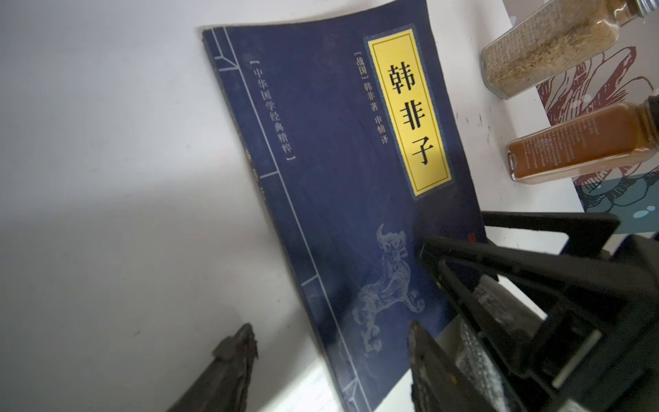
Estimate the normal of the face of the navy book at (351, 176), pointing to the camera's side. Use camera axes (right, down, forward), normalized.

(0.40, -0.08, -0.91)

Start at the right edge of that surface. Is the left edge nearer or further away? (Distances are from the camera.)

Nearer

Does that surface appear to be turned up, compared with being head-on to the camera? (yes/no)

Yes

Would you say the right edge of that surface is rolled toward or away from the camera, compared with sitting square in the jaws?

Away from the camera

